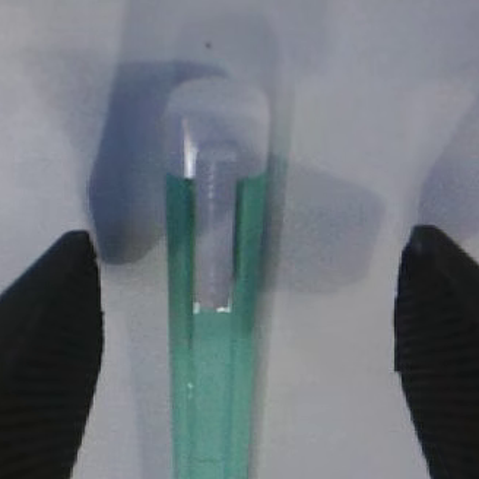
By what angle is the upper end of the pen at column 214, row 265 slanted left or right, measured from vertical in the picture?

1° right

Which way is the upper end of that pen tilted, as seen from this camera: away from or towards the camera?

towards

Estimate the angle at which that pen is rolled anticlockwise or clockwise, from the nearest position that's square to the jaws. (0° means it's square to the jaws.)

2° clockwise

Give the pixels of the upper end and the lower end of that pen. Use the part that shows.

column 218, row 79 and column 209, row 478

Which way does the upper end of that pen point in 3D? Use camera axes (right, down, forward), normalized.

(0.03, -0.73, -0.68)

